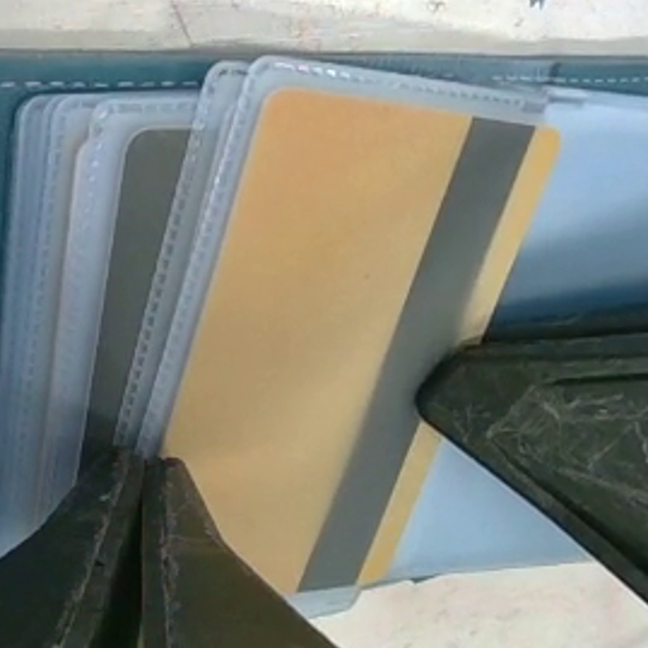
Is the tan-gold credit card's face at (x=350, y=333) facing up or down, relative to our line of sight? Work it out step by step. Normal (right, down, forward): x=0.52, y=0.46, z=-0.73
Result: down
